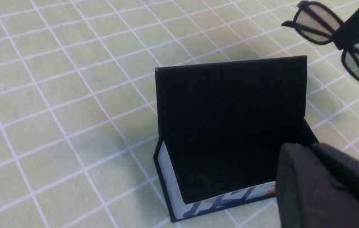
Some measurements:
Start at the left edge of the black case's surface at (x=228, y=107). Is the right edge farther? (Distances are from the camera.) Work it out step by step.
Normal (right, down, forward): [0.33, 0.23, -0.91]
Result: yep

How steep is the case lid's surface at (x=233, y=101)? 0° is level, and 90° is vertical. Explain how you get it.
Normal (right, down, forward): [0.34, 0.24, -0.91]
Up: [0.20, -0.61, -0.77]
Result: 51°

